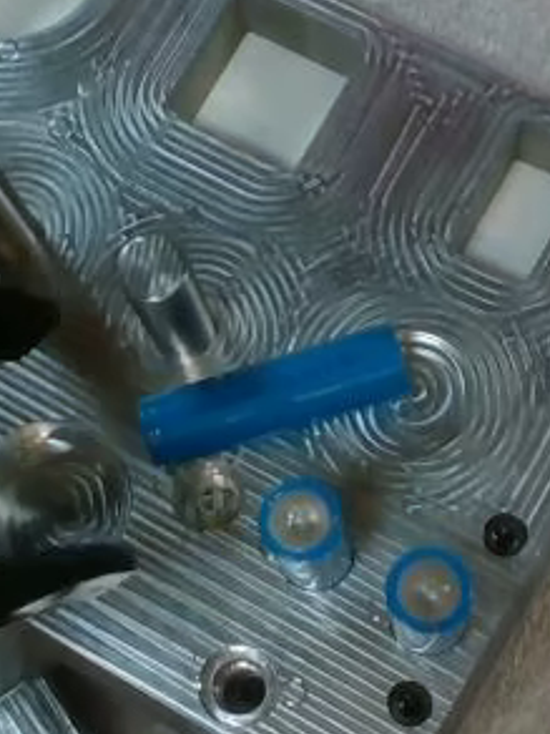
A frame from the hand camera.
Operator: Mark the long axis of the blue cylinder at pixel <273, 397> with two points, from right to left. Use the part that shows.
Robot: <404, 357> and <144, 437>
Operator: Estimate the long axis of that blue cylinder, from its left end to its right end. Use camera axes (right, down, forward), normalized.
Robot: x=0.95, y=-0.30, z=-0.02
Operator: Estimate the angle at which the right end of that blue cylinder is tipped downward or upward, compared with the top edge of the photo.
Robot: 17 deg up
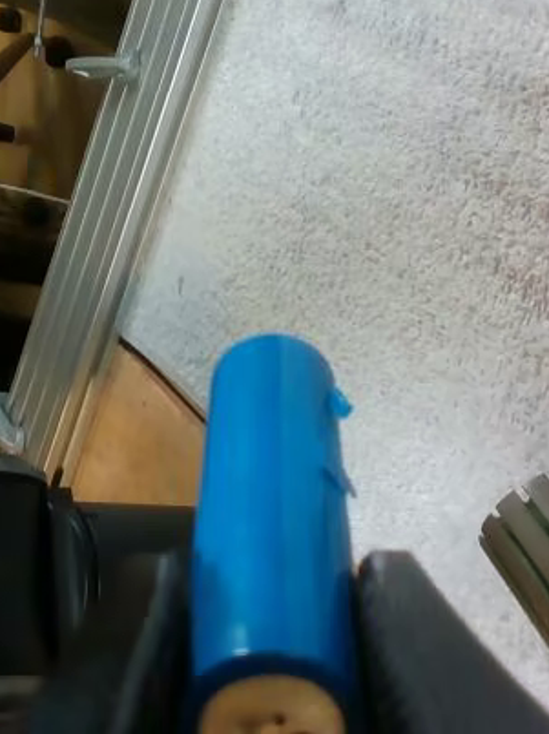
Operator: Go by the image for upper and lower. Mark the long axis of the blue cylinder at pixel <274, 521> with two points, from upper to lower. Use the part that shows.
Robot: <275, 335> and <273, 723>
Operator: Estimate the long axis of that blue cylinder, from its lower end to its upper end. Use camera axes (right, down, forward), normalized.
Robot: x=0.00, y=-0.46, z=0.89
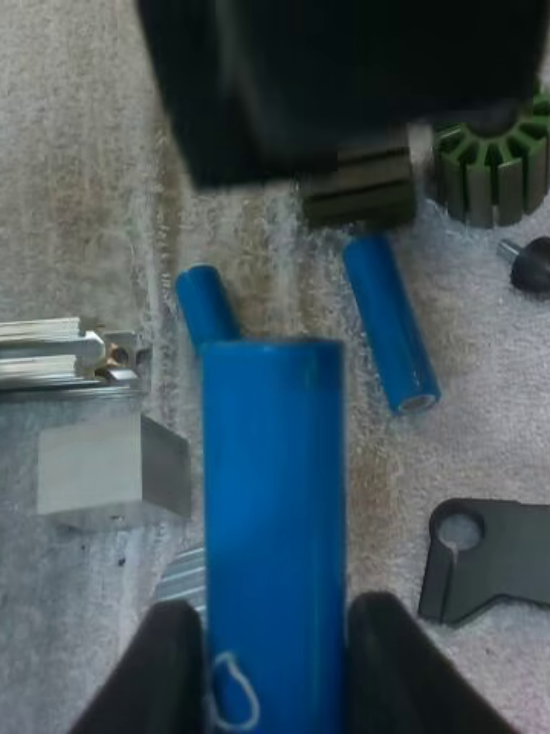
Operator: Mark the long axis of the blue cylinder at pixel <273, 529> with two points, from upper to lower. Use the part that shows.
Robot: <272, 341> and <274, 733>
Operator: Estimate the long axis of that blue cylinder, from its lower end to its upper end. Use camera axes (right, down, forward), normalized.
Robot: x=0.00, y=-1.00, z=-0.06
